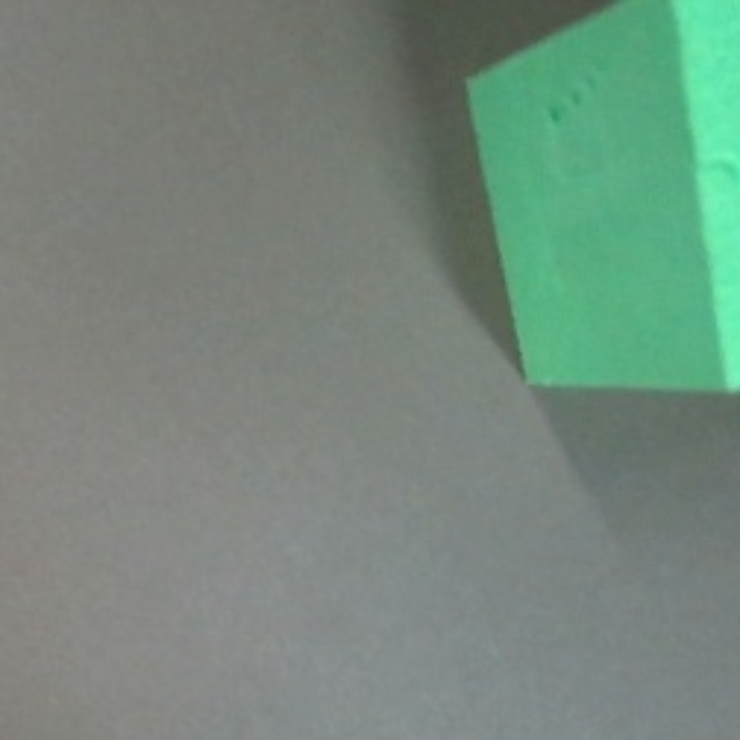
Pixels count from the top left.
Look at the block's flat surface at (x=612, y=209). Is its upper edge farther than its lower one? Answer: No
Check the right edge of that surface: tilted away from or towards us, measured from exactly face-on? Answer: Towards
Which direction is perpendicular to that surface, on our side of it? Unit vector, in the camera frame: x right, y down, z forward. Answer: (-0.90, 0.28, -0.33)
